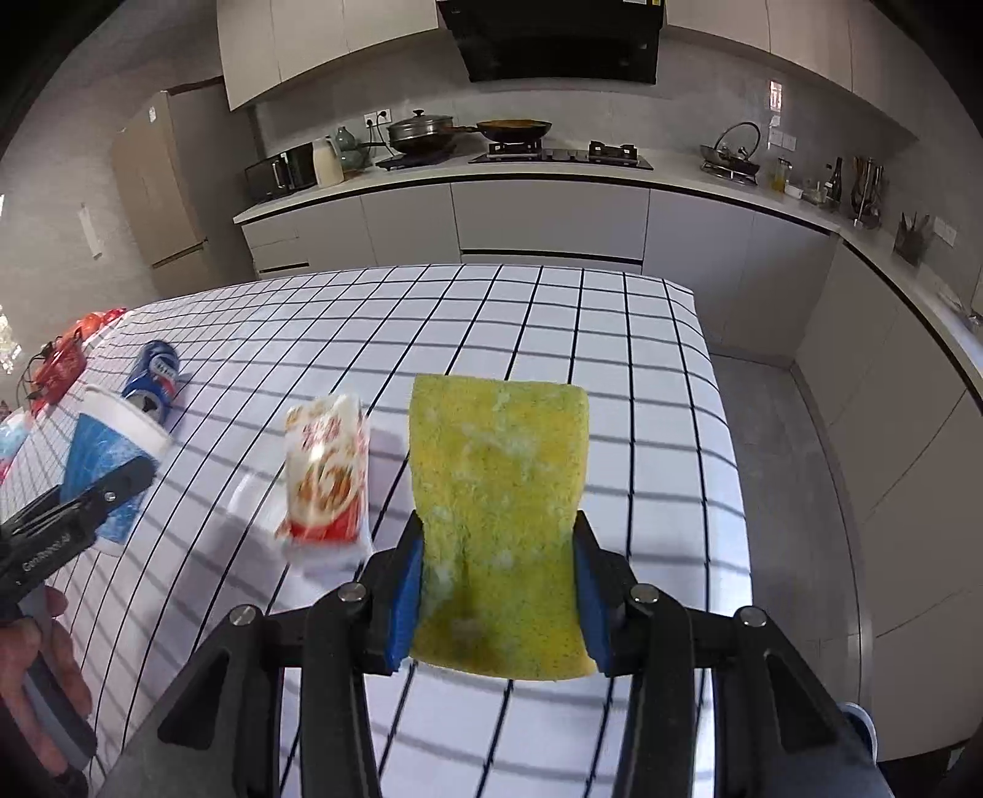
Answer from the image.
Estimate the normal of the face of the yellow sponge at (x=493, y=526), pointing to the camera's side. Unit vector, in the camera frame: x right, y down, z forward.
x=-0.13, y=-0.47, z=-0.87
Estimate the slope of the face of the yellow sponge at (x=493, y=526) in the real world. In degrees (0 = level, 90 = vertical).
17 deg
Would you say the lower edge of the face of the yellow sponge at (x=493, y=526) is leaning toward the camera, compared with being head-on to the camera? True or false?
true
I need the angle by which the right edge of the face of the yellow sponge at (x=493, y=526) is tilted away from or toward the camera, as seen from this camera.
7 deg toward
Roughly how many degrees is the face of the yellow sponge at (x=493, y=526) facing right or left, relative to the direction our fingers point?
9 deg left
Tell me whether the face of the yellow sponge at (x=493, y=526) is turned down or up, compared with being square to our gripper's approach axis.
up
